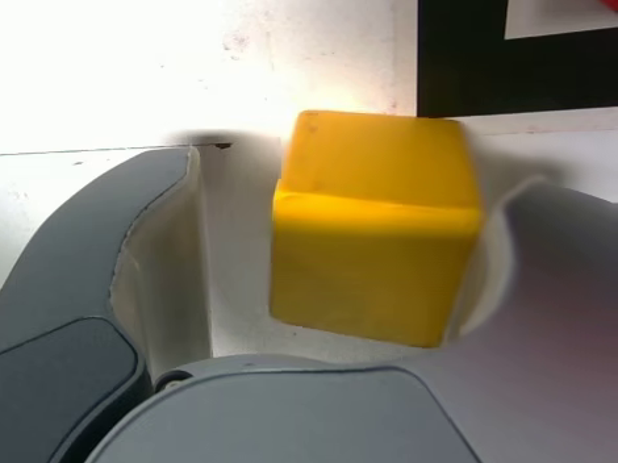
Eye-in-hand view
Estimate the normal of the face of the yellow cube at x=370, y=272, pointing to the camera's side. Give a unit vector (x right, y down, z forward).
[-0.14, 0.63, -0.76]
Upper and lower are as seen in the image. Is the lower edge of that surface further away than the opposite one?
Yes.
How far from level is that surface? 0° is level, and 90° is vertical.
3 degrees.
